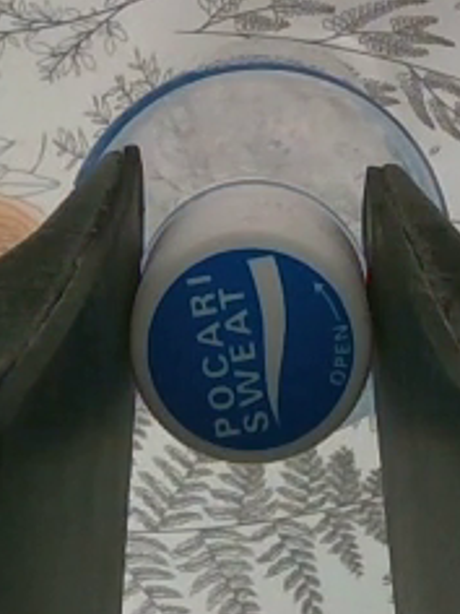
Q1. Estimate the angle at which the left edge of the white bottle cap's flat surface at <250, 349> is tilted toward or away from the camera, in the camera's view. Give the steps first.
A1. Normal (right, down, forward): x=-0.01, y=0.22, z=-0.98
Result: 0°

